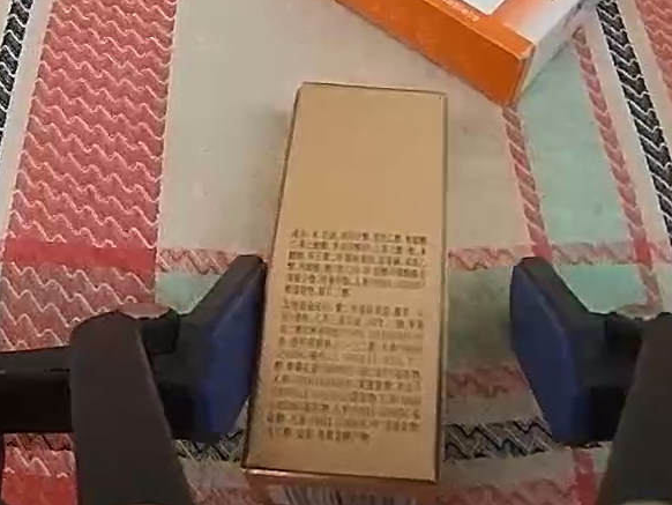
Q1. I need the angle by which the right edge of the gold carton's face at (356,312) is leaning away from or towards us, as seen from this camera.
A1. towards by 1°

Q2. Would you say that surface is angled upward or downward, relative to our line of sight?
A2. up

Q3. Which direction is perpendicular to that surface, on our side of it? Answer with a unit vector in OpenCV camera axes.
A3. (-0.03, -0.48, -0.88)

